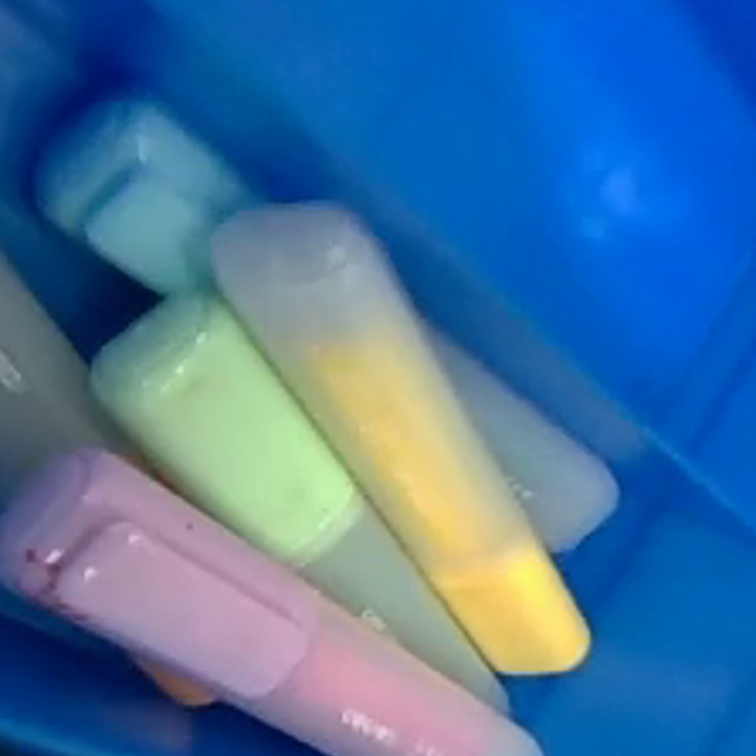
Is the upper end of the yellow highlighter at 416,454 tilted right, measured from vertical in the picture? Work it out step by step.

Ends: upper 260,203; lower 555,678
Result: nope

